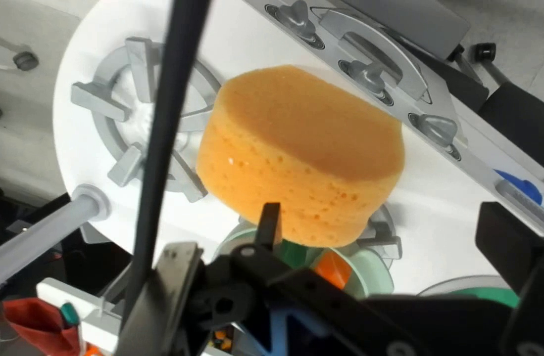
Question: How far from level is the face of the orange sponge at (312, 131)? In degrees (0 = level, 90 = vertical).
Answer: 82 degrees

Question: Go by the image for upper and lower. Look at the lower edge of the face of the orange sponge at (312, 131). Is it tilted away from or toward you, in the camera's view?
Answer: toward

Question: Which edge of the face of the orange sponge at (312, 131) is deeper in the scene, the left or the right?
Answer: right

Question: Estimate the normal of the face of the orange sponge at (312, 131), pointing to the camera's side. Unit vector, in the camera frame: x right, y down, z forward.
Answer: (0.25, -0.73, -0.64)

